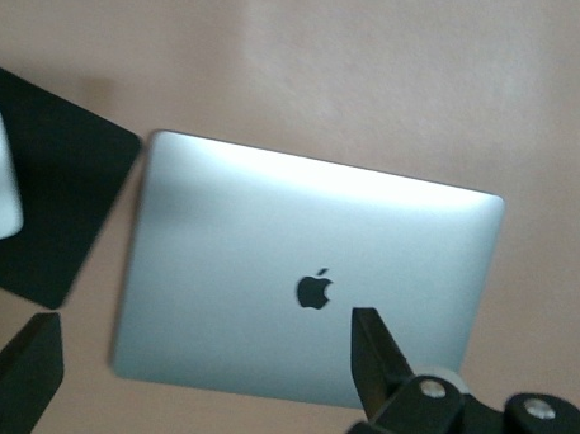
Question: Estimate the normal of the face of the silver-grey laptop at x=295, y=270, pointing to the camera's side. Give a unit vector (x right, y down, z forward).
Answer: [0.20, 0.29, -0.94]

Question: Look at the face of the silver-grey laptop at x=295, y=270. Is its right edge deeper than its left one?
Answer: yes

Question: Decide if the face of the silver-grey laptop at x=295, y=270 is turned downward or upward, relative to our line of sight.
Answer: down

